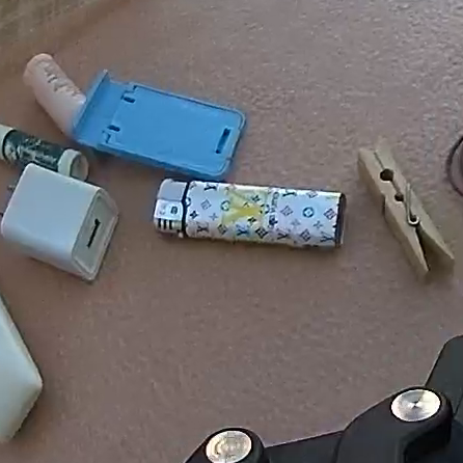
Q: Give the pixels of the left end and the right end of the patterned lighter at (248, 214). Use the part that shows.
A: (154, 205) and (343, 222)
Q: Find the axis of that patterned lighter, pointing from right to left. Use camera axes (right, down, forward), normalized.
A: x=-0.92, y=-0.07, z=0.39
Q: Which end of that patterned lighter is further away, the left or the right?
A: left
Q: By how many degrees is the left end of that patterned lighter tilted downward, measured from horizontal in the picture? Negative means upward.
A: -5
